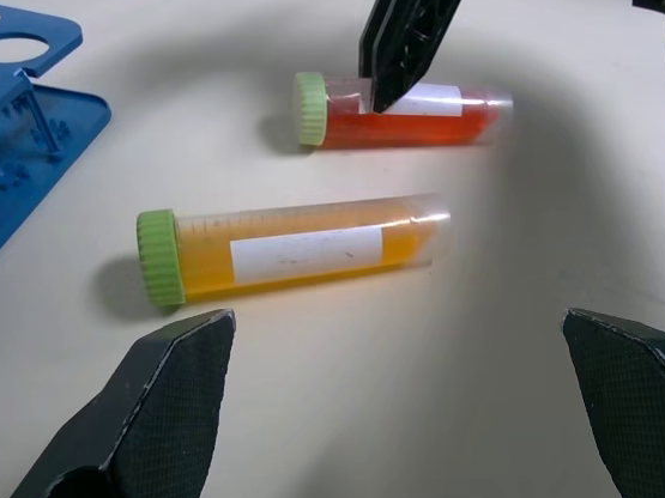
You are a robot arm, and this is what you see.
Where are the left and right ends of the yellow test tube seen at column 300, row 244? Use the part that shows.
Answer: column 141, row 268 and column 450, row 222
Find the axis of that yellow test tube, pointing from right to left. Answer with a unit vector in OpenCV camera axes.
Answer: x=-0.96, y=0.15, z=-0.25
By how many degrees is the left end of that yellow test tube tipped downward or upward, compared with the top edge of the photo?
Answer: downward by 8 degrees
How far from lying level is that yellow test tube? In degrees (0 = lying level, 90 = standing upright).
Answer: 0 degrees
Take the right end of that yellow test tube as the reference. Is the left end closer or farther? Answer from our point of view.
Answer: closer
